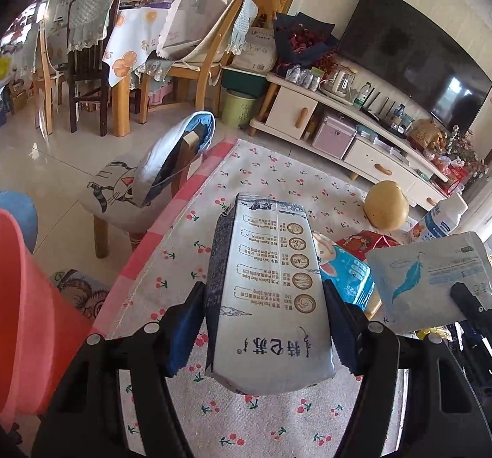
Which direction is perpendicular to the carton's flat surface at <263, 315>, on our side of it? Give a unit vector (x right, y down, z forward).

[0.16, -0.69, -0.70]

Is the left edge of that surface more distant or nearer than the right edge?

nearer

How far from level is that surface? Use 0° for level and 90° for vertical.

6 degrees

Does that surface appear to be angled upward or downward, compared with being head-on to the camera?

up

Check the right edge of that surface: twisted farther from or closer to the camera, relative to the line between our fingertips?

farther

